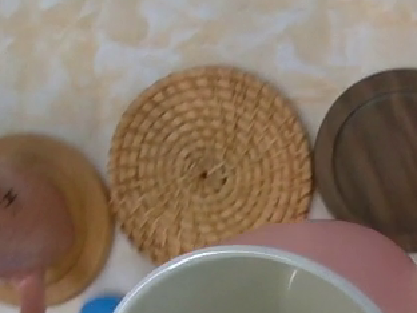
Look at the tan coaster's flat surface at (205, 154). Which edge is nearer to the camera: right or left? right
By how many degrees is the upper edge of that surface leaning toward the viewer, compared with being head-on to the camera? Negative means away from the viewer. -9
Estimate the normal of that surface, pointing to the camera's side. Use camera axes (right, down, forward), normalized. x=-0.41, y=-0.14, z=-0.90
